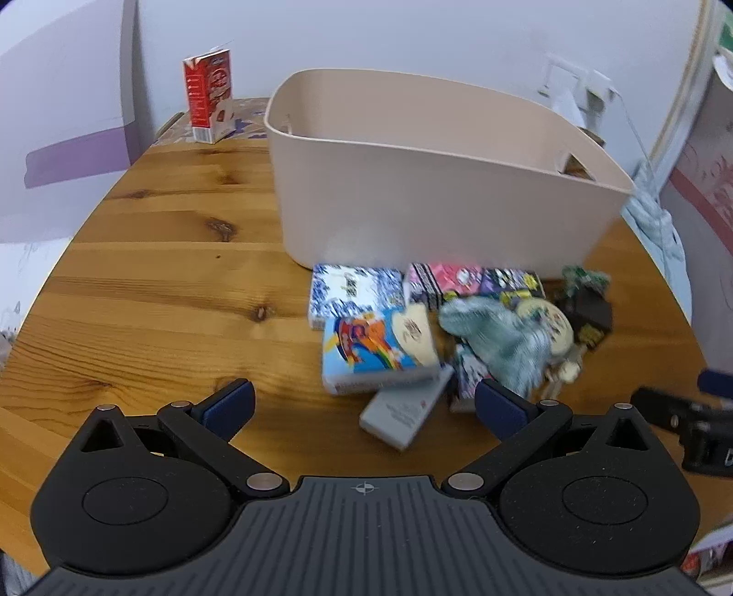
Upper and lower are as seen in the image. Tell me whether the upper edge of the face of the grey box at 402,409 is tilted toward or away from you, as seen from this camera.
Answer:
Away
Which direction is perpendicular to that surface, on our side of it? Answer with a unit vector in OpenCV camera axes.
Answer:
[0.05, -0.60, -0.80]
